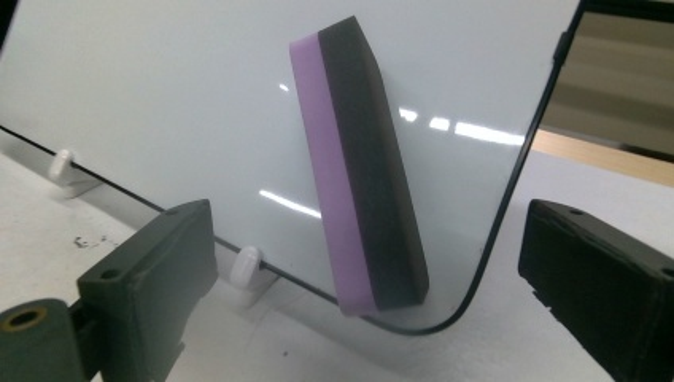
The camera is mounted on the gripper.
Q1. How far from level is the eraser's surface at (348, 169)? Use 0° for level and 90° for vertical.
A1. 48 degrees

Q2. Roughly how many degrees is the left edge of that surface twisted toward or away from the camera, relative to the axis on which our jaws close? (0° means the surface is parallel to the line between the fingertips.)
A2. 16 degrees away from the camera

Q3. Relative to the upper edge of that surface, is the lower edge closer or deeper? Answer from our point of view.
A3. closer

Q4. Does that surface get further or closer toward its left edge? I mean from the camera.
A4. further

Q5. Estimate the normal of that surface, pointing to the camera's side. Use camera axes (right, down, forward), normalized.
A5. (-0.27, -0.12, -0.96)

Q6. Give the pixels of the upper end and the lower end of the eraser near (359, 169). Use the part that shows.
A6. (323, 24) and (394, 309)

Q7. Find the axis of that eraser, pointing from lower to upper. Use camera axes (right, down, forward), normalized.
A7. (-0.22, -0.96, 0.16)

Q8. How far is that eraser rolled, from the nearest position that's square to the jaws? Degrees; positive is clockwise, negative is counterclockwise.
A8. -15

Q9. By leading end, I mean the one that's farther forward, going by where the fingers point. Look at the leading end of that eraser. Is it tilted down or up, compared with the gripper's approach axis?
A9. up

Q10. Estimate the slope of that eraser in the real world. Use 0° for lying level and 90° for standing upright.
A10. 39 degrees

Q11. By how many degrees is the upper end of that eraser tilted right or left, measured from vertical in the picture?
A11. 14 degrees left

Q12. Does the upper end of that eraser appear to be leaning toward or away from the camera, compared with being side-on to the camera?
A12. away from the camera

